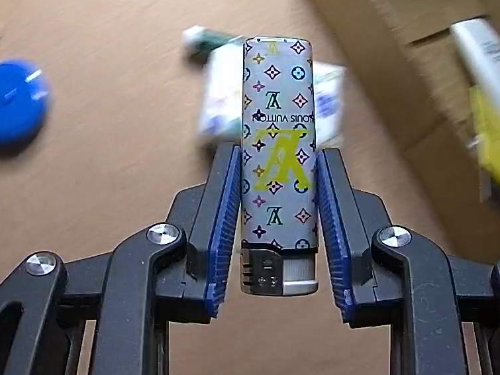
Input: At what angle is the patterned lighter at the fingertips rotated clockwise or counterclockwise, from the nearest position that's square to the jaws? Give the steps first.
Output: Ends: upper (274, 37); lower (281, 295)
Axis, lower to upper (right, down, forward): x=-0.01, y=-1.00, z=0.04
Fingers: x=0.05, y=-0.57, z=0.82
Result: Counterclockwise by 2 degrees
